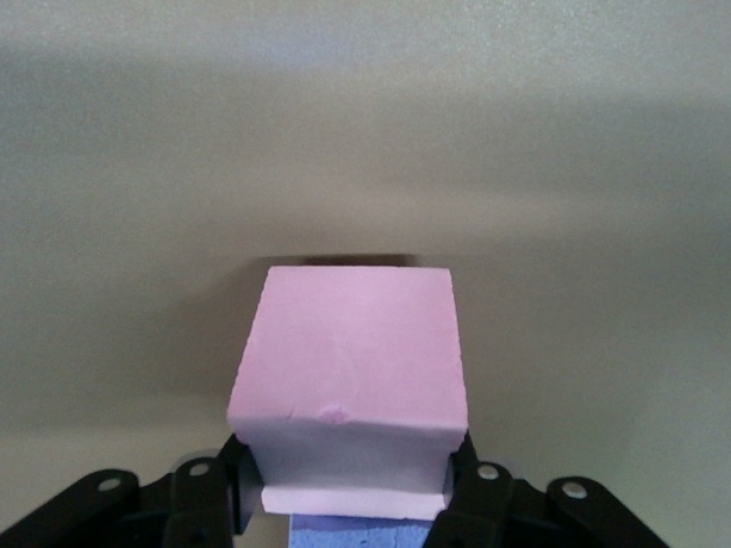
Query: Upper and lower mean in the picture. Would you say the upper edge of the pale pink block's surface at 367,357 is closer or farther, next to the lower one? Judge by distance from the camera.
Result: farther
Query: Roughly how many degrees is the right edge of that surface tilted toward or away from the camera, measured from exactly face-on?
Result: 0 deg
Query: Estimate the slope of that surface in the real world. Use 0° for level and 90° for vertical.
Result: 69 deg
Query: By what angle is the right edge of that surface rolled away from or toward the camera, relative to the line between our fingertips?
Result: 2 deg away
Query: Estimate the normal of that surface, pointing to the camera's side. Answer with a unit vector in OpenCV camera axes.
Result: x=-0.01, y=-0.69, z=-0.73
